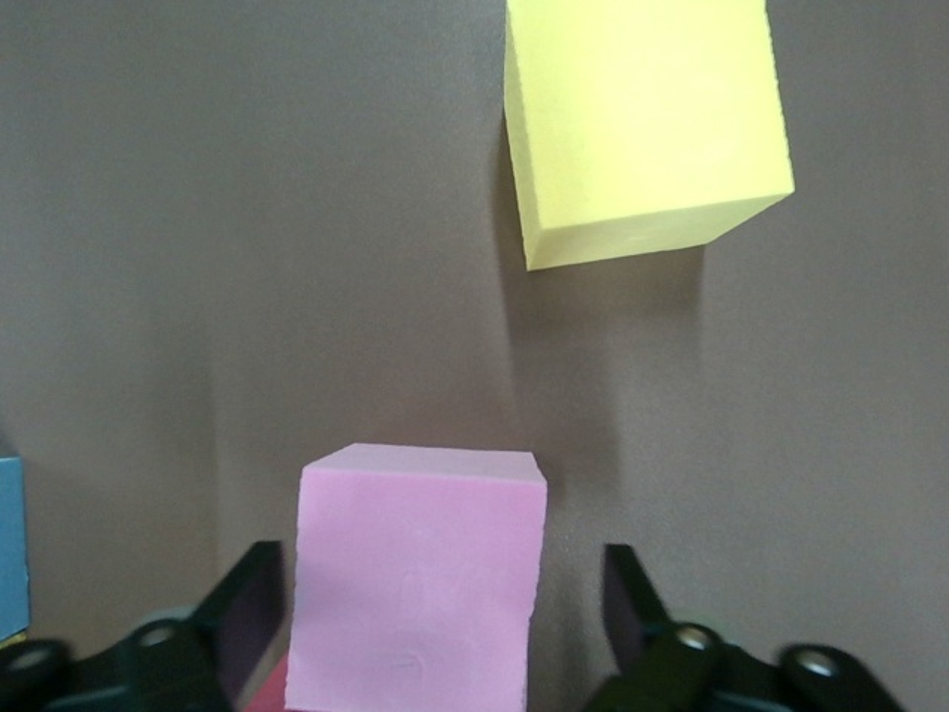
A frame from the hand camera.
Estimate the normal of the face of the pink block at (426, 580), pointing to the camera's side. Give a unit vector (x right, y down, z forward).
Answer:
[-0.02, -0.03, -1.00]
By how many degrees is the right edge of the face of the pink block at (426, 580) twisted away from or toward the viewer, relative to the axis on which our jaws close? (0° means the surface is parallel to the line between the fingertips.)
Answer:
0 degrees.
